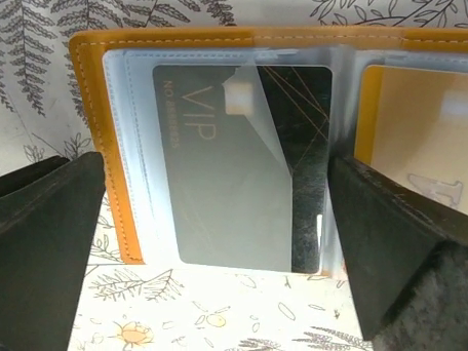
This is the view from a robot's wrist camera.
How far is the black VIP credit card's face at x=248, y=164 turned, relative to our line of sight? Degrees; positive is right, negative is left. -11
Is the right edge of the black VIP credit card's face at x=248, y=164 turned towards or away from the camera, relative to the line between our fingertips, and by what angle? 12 degrees towards
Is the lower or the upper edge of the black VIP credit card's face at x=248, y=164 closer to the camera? upper
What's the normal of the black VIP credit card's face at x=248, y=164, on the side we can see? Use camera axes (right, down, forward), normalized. x=-0.18, y=0.60, z=-0.78
